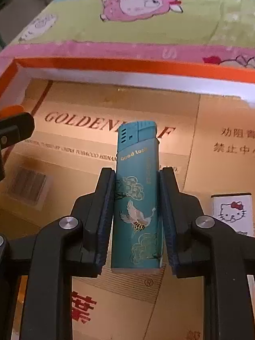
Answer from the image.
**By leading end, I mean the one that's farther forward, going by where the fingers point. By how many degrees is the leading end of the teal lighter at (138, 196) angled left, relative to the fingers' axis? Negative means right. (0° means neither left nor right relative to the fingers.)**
0

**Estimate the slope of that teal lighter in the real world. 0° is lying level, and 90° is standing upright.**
2 degrees

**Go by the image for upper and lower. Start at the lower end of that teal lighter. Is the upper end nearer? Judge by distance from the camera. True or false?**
False

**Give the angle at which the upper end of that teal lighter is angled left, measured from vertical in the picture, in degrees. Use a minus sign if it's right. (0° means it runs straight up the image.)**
0

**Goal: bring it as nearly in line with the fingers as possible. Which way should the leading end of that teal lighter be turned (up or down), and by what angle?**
Turn it down by 34 degrees

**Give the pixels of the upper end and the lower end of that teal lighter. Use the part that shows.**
(138, 121) and (138, 271)

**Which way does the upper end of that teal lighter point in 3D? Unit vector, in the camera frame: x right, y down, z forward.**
x=0.02, y=-0.88, z=0.47

